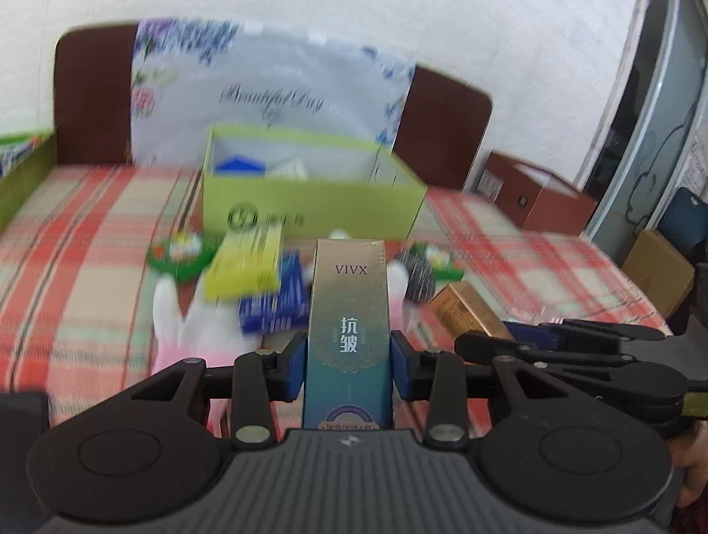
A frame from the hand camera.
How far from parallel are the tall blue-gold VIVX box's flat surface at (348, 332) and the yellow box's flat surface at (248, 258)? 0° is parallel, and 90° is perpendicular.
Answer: 25 degrees
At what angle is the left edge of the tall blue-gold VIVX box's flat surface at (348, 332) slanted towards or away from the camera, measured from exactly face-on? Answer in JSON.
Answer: {"direction": "towards", "degrees": 1}
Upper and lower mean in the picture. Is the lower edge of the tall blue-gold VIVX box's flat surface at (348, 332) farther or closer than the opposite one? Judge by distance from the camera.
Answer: Closer
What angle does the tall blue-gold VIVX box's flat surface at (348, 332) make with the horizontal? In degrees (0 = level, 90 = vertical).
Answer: 18 degrees
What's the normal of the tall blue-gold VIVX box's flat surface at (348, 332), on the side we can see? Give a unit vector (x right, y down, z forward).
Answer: [0.02, -0.63, -0.78]
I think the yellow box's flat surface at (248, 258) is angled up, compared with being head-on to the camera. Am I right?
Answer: Yes
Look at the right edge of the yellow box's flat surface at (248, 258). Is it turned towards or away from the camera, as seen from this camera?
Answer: Towards
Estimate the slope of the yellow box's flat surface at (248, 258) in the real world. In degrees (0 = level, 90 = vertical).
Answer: 22 degrees
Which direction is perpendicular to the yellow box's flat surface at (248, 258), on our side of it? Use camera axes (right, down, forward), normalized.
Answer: [-0.07, -0.89, -0.45]
